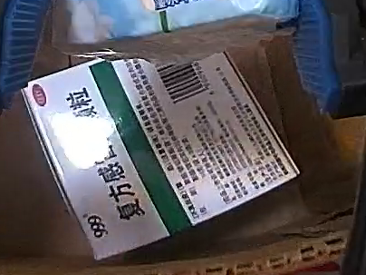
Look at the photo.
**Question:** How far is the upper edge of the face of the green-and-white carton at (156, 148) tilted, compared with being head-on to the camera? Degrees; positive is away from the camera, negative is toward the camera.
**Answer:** 6

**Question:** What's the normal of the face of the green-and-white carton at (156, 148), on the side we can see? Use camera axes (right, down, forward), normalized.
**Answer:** (0.01, -0.12, -0.99)

